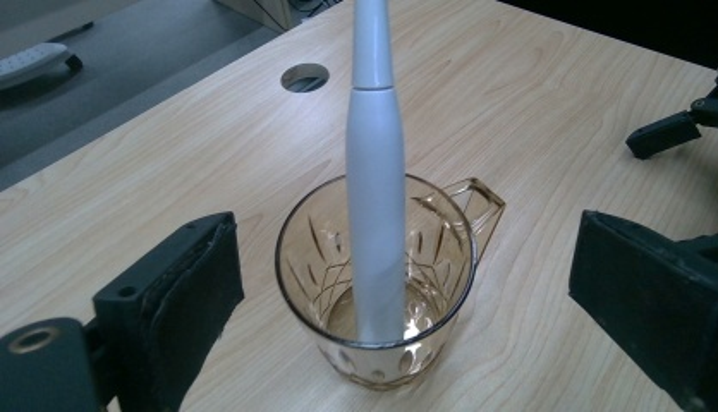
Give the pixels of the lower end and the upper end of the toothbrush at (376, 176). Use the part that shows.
(380, 342) and (371, 0)
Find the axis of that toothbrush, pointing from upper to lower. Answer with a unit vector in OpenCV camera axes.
x=0.04, y=0.94, z=0.33
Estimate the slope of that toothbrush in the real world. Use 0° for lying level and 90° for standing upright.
55°
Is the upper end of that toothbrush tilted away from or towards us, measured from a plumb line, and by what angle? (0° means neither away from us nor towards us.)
35° away
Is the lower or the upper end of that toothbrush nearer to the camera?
upper
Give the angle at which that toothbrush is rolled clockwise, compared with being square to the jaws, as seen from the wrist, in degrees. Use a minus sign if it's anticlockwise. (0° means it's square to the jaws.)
-2
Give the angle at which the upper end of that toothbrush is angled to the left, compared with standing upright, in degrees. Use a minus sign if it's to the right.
-2
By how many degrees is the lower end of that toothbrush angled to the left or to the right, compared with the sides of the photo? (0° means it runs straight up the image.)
2° right
